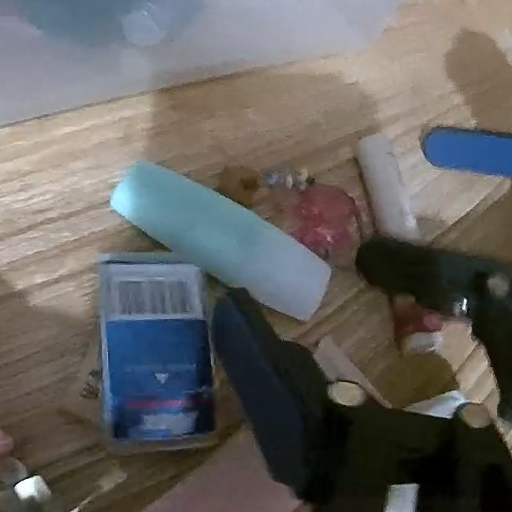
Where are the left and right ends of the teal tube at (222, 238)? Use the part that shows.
(119, 179) and (324, 297)
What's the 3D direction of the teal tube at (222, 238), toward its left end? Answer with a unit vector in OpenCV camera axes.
x=-0.86, y=-0.50, z=-0.10
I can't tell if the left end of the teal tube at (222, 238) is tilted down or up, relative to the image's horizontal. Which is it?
Up
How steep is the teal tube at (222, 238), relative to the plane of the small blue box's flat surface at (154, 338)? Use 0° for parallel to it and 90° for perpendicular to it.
0 degrees
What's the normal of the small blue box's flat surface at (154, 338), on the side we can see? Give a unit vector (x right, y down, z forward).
x=0.36, y=-0.44, z=-0.83
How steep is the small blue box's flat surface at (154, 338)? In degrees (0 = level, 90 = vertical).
1 degree
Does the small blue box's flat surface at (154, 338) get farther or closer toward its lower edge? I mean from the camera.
Closer
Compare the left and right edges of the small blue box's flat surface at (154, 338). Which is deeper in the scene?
Right
